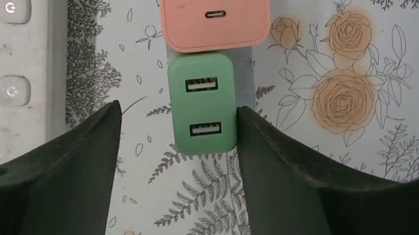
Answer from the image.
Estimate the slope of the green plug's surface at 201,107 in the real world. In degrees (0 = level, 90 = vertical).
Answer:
2 deg
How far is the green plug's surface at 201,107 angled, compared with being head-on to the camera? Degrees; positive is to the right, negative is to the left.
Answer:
3
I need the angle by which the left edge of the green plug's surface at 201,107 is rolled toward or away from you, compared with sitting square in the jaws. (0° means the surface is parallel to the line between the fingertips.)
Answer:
0 deg
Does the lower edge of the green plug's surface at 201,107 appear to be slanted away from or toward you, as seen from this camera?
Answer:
away
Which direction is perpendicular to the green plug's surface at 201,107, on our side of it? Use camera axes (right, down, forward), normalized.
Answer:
[0.08, 0.27, -0.96]
